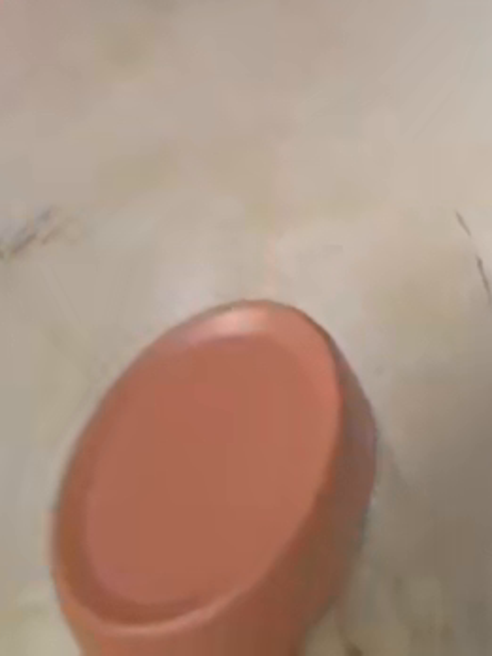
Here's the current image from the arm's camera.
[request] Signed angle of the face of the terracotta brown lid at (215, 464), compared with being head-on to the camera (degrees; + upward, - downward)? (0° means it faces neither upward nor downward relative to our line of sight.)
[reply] 35
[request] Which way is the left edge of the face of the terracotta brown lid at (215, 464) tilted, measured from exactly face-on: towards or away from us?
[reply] away
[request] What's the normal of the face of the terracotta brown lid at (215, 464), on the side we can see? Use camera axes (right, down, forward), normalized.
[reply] [-0.40, -0.57, -0.72]
